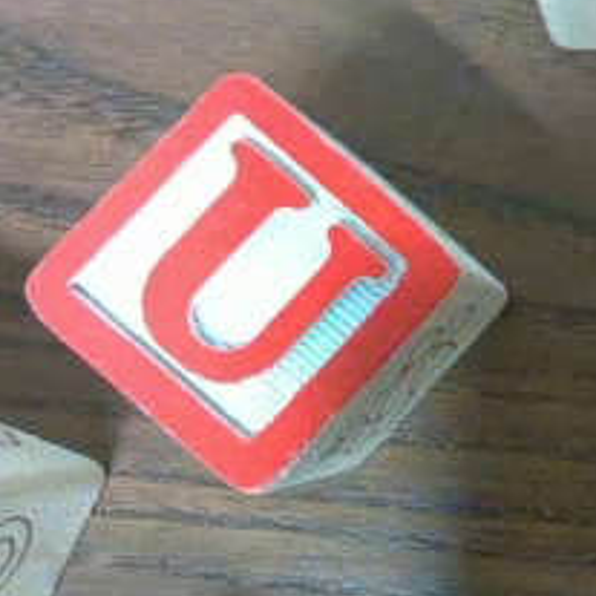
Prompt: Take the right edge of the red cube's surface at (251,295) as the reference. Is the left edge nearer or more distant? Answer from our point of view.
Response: more distant

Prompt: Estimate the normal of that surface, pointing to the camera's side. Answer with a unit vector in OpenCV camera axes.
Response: x=-0.33, y=-0.08, z=-0.94

